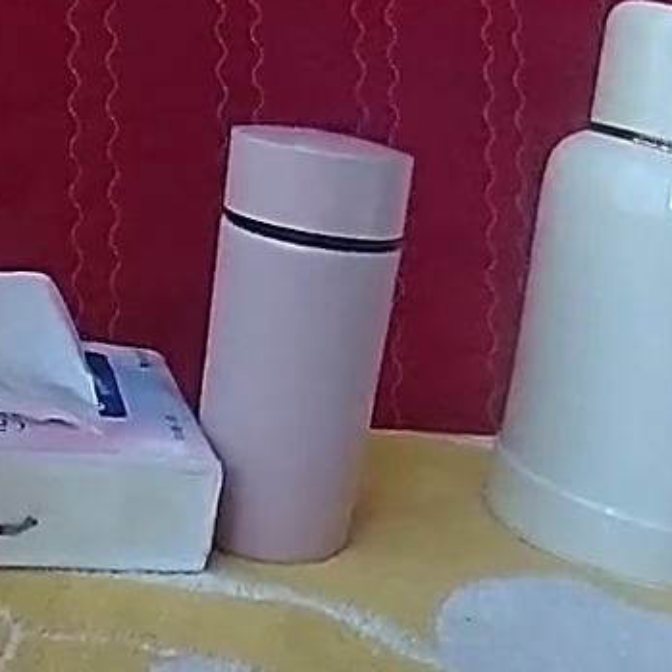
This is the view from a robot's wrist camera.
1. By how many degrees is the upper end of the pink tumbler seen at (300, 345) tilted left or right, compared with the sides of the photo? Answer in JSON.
{"direction": "right", "degrees": 5}
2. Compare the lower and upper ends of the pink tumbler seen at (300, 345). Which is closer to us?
upper
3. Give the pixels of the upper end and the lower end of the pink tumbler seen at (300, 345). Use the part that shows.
(317, 128) and (277, 563)
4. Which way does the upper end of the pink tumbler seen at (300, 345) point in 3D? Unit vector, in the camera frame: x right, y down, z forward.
(0.12, -0.95, -0.29)
